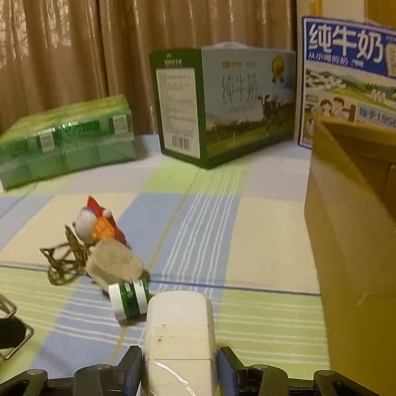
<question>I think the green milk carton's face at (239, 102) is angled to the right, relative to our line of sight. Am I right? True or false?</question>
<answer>true</answer>
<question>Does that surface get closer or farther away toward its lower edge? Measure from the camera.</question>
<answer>farther away</answer>
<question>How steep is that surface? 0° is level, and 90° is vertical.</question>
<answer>89°</answer>
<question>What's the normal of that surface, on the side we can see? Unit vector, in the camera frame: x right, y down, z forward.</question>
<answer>x=0.69, y=0.31, z=-0.66</answer>
